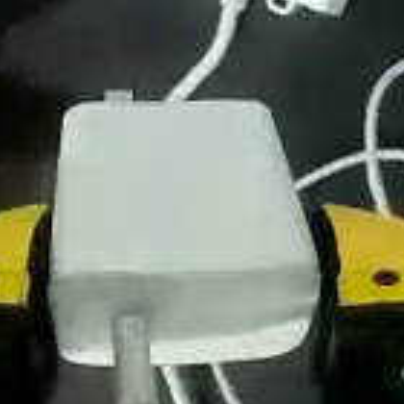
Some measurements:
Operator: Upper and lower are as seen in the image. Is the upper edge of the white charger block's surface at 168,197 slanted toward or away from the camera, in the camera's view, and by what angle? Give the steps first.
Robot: Normal (right, down, forward): (-0.01, -0.69, -0.72)
Result: Away from the camera by 44°
